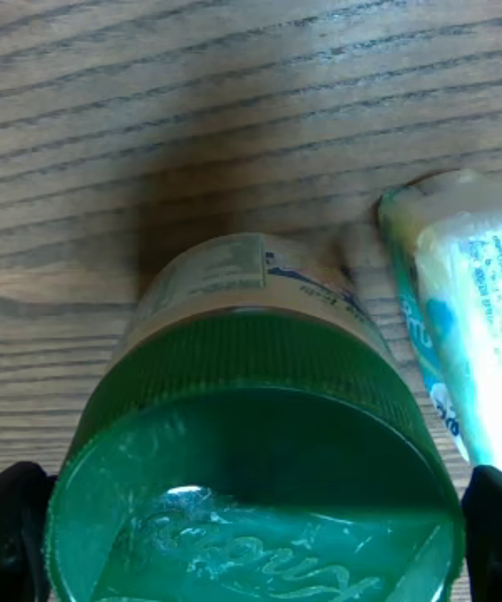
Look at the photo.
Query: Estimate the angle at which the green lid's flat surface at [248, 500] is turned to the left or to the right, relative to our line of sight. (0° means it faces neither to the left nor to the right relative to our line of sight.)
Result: To the right by 1 deg
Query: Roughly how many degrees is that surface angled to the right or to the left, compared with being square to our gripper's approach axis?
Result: To the right by 1 deg
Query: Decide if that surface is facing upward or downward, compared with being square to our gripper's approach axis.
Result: Upward
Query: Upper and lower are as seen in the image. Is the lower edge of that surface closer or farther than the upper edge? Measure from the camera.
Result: Farther
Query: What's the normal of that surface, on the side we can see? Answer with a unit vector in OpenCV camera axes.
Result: x=0.02, y=0.23, z=-0.97
